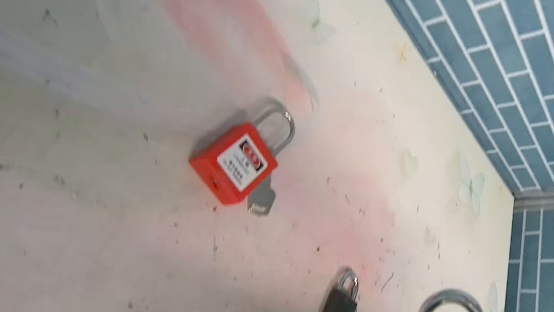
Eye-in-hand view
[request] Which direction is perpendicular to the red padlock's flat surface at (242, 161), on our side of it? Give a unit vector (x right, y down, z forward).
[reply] [0.60, -0.13, -0.79]
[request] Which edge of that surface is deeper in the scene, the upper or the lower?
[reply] The upper edge
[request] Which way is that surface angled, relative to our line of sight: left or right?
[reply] Right
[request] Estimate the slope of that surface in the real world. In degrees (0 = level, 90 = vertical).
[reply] 1°
